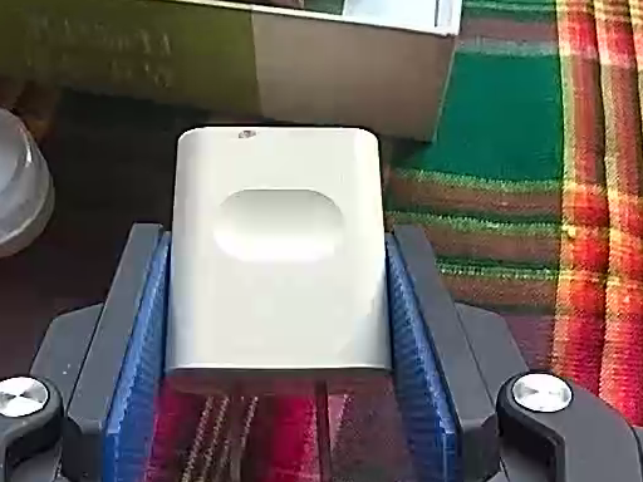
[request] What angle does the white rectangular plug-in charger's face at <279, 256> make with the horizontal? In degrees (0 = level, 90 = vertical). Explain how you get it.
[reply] Normal (right, down, forward): x=0.05, y=-0.32, z=-0.95
Up: x=0.01, y=-0.45, z=-0.89
Result: 8°
